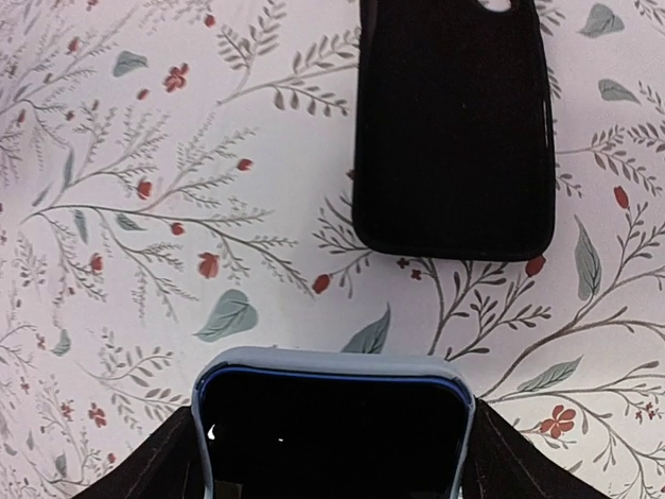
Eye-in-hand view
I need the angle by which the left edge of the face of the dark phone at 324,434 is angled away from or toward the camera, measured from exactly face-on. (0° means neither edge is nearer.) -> 5 deg away from the camera
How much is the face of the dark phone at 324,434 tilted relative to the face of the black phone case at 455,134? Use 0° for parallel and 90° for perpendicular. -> 12 deg
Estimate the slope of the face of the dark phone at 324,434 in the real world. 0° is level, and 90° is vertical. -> 11 deg
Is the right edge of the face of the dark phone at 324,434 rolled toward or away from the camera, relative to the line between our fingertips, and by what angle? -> 3 deg toward the camera
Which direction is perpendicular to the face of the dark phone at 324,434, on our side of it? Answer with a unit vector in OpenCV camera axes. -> (-0.05, 0.05, -1.00)
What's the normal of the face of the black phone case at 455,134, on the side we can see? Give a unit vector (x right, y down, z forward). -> (-0.24, -0.03, -0.97)
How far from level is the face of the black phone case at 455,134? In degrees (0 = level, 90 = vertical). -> 1 deg
